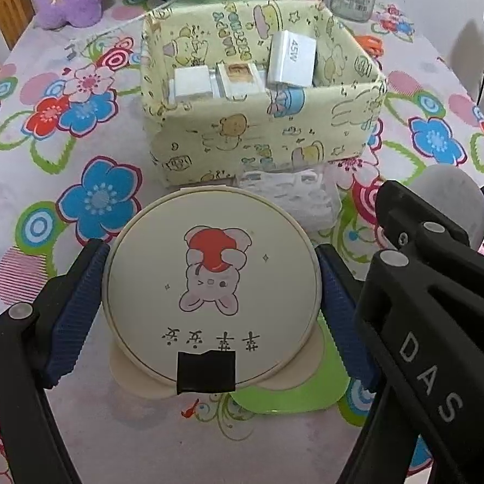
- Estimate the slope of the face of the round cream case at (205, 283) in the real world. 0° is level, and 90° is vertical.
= 2 degrees
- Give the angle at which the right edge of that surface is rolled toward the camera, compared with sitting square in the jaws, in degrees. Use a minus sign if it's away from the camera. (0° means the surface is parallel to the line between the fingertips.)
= 3
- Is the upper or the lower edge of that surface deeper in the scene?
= Upper
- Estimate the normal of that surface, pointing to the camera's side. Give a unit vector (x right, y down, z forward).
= (0.05, -0.37, -0.93)
